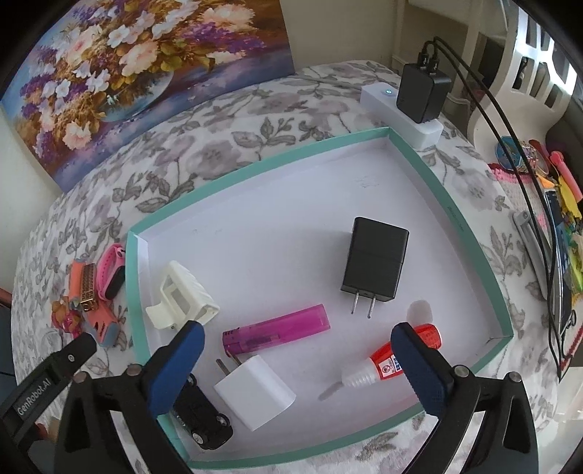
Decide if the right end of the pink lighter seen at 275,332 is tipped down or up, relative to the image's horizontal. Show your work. Ends: right 327,316; left 223,345
Result: Up
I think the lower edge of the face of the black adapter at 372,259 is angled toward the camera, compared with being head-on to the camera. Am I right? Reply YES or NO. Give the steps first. Normal (right, down, forward): [-0.14, -0.32, -0.94]
Result: YES
